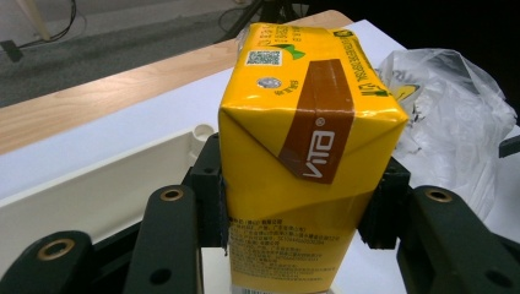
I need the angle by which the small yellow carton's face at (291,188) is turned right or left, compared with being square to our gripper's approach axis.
3° left.

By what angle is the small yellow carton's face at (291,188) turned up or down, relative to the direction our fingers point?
17° down.

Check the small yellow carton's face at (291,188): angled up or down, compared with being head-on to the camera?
Down.

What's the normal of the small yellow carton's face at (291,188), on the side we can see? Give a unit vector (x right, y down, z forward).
(-0.05, 0.58, -0.81)

